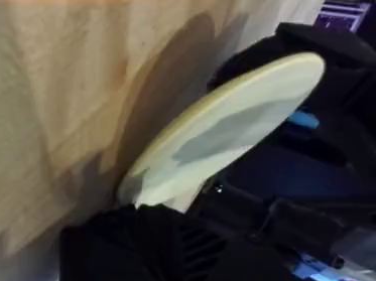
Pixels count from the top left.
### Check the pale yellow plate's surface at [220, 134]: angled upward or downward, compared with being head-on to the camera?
downward

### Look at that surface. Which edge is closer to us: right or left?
the left edge

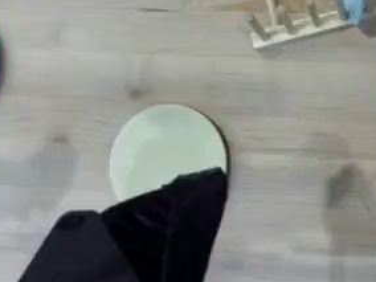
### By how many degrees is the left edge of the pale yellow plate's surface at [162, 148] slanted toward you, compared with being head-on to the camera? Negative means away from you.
-25

